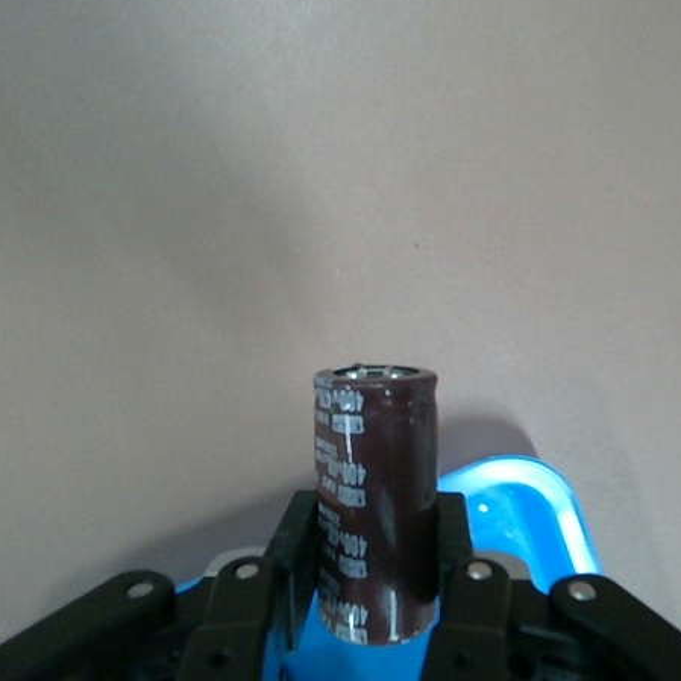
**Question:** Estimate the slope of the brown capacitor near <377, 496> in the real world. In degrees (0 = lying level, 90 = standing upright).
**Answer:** 3 degrees.

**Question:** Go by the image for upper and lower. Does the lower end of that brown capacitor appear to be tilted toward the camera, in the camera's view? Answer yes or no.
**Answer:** No.

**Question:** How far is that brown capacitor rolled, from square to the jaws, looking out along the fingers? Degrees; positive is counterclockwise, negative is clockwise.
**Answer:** -2

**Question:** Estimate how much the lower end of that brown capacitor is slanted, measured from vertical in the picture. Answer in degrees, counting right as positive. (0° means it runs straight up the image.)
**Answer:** 0

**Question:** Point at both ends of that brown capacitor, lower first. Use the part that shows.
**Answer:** <377, 644> and <378, 364>

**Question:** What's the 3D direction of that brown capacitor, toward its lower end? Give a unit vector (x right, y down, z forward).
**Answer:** x=0.00, y=0.99, z=0.13

